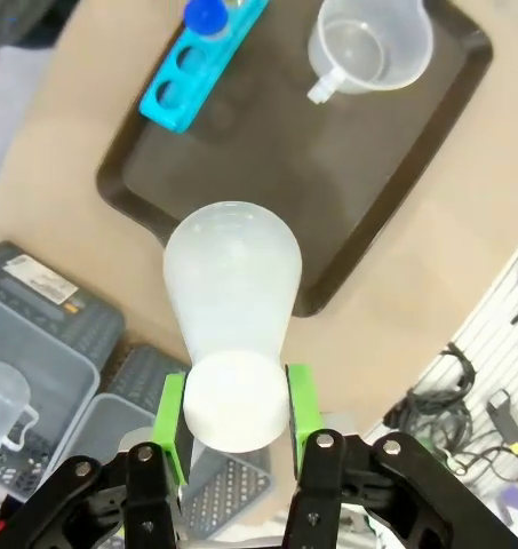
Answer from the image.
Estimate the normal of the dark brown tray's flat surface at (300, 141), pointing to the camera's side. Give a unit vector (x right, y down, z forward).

(-0.01, 0.35, -0.94)

